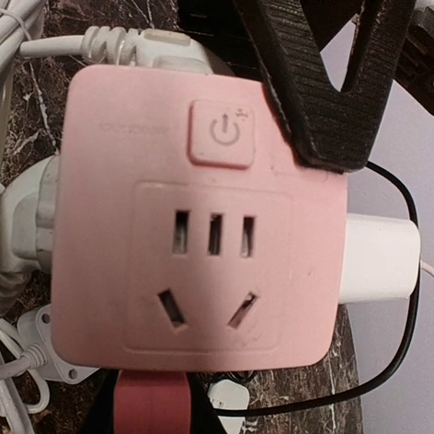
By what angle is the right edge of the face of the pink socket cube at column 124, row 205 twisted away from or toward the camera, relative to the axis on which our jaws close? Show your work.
Normal (right, down, forward): [0.23, 0.05, -0.97]
Line between the fingertips: [0.98, -0.01, 0.20]
Result: Away from the camera by 2 degrees.
